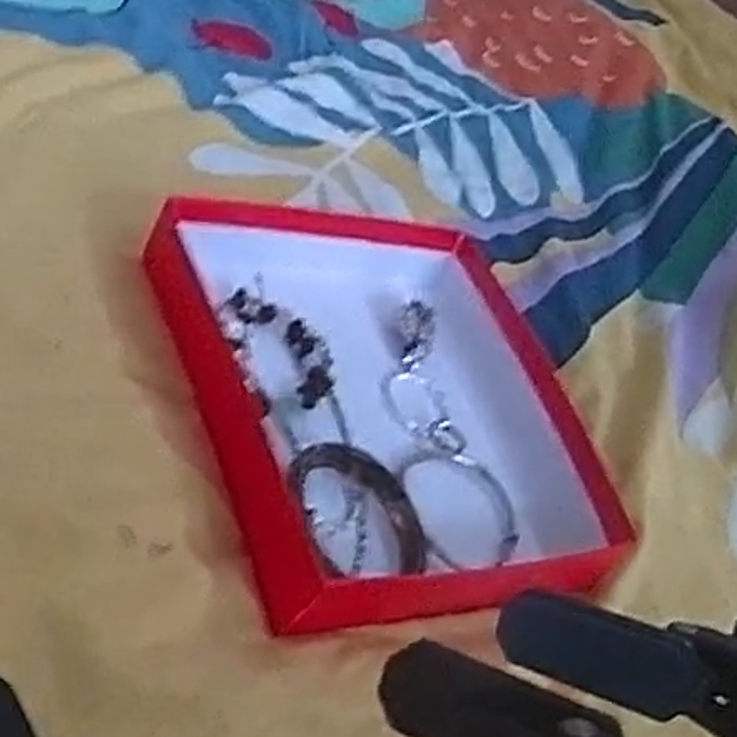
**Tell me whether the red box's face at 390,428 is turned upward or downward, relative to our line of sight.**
upward

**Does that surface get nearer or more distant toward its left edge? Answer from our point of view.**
nearer

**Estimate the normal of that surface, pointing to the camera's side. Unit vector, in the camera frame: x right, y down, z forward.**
x=0.49, y=-0.67, z=-0.56

